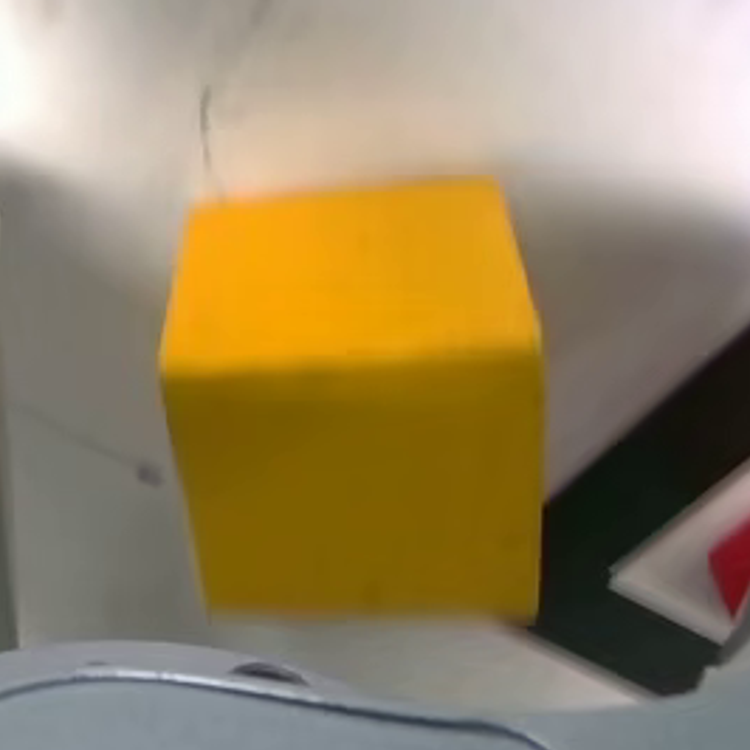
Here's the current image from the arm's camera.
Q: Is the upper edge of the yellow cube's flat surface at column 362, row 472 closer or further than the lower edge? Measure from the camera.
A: closer
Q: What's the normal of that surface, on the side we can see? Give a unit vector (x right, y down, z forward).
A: (0.05, 0.55, -0.83)
